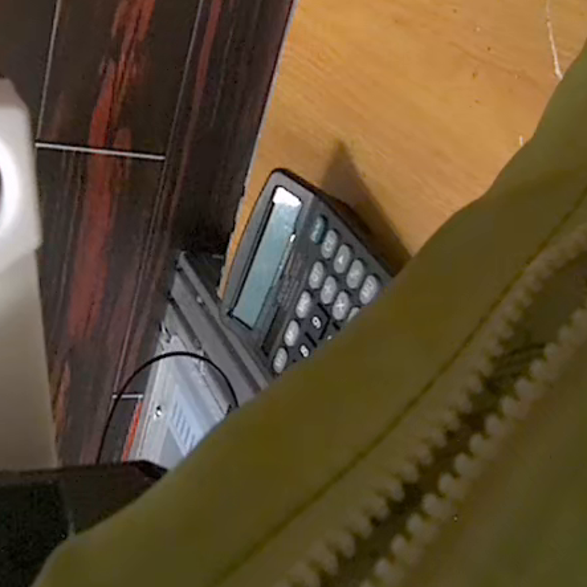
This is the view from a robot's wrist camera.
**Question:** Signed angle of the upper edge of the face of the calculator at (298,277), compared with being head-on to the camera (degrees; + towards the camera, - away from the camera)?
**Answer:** 2

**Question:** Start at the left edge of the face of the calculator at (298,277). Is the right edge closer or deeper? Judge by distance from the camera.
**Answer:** Closer

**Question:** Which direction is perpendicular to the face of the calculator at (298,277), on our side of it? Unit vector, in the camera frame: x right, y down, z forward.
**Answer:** [-0.81, 0.03, -0.59]

